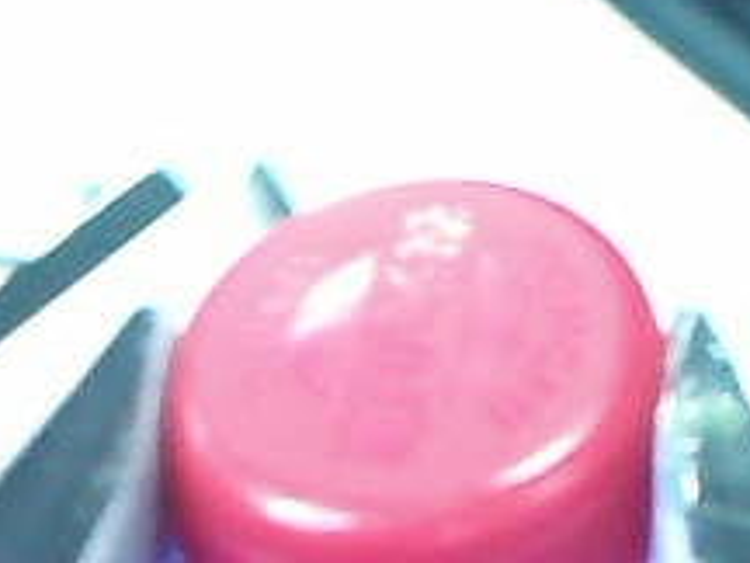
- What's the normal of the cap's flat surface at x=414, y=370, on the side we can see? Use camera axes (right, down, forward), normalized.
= [-0.08, -0.70, -0.71]
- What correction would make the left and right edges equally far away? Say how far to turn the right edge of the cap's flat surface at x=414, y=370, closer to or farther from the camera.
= Turn it farther from the camera by 5 deg.
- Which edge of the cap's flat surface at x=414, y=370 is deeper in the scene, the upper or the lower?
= Upper.
